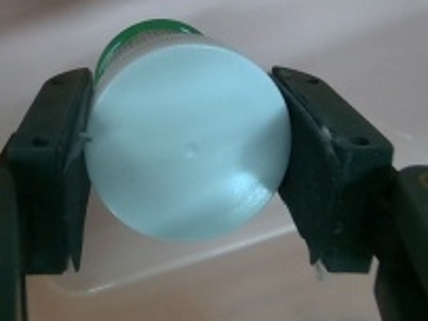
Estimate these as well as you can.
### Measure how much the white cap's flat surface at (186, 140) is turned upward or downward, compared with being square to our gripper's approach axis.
Upward by 8 degrees

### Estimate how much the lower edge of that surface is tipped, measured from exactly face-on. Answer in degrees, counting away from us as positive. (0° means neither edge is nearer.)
18

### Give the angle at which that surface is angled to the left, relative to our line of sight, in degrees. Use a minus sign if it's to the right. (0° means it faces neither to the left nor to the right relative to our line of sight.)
-10

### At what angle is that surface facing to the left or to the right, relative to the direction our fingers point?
To the right by 4 degrees

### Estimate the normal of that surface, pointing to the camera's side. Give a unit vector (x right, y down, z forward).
[0.22, 0.34, -0.91]

